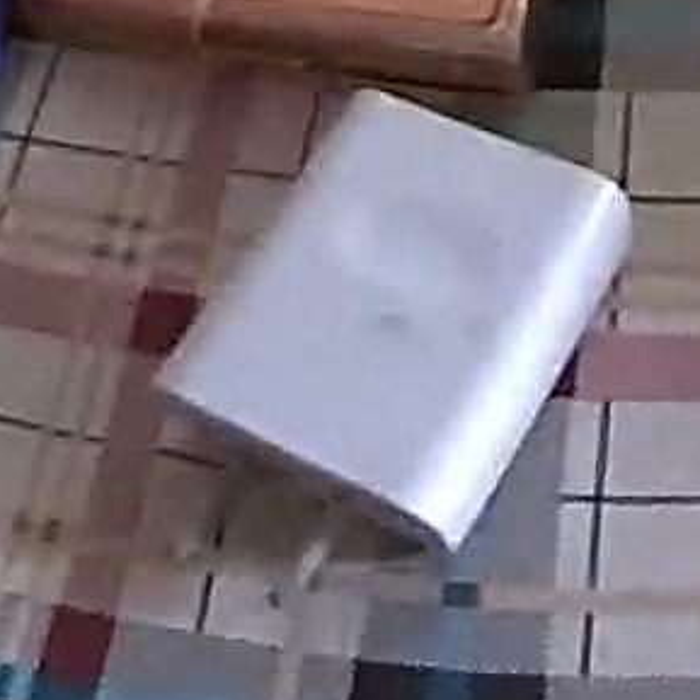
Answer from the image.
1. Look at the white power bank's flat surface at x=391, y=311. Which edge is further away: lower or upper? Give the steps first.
Normal (right, down, forward): [-0.13, -0.33, -0.94]
Result: the upper edge
